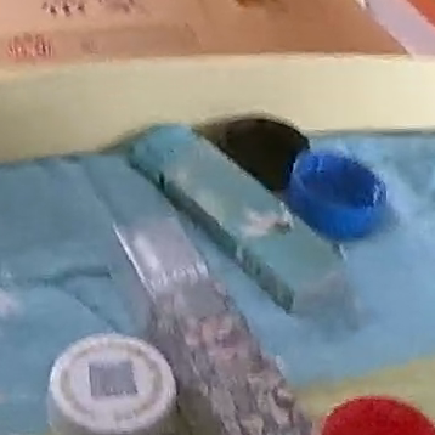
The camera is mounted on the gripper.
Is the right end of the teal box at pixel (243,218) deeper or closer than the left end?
closer
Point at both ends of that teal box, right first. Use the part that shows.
(346,313) and (138,126)
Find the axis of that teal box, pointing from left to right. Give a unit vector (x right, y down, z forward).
[0.61, 0.56, -0.57]
